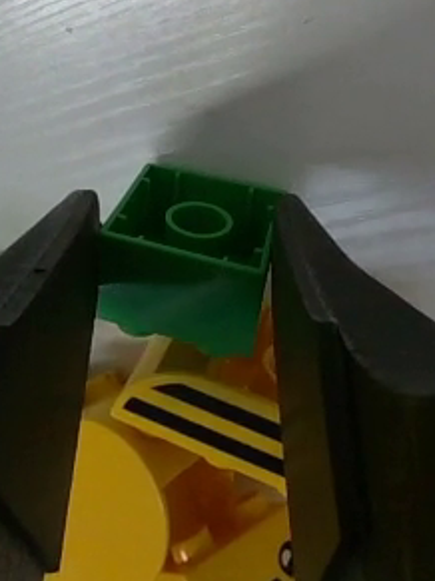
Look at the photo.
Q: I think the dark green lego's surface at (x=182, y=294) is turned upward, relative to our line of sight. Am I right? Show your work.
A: Normal (right, down, forward): [-0.21, 0.61, -0.77]
Result: No
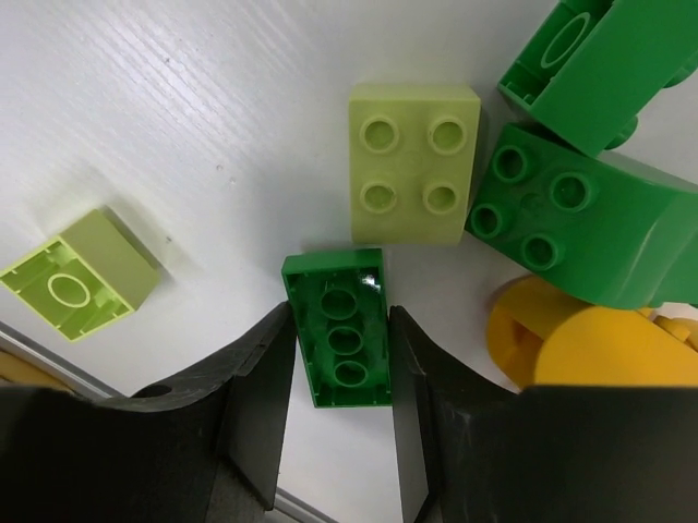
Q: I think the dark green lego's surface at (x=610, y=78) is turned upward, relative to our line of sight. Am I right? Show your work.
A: Normal (right, down, forward): [-0.07, 0.50, -0.86]
Result: No
